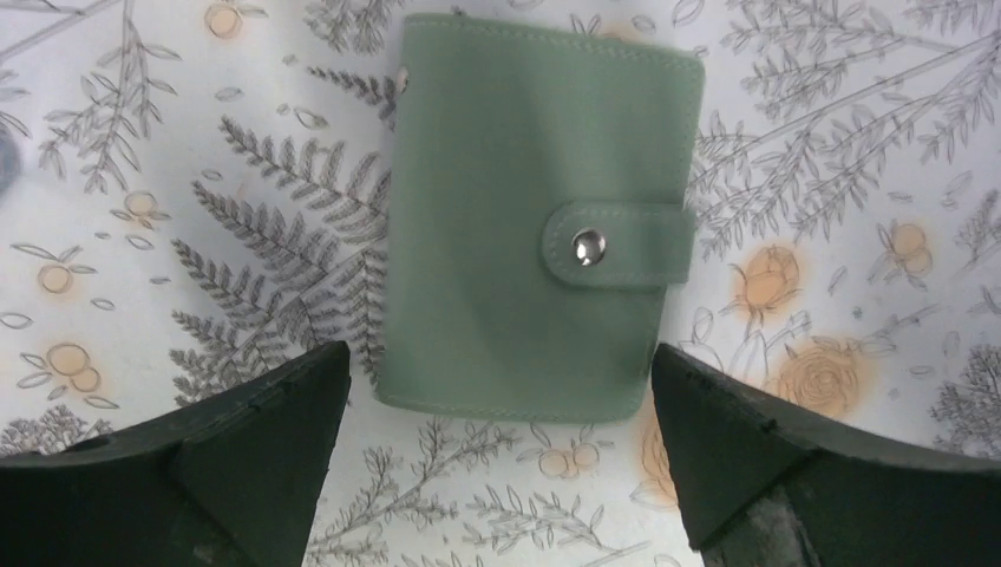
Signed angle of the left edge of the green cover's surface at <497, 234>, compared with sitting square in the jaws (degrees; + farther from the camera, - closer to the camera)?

-2

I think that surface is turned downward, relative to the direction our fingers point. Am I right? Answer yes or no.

no

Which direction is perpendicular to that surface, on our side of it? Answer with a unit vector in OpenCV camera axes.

(0.03, 0.19, -0.98)

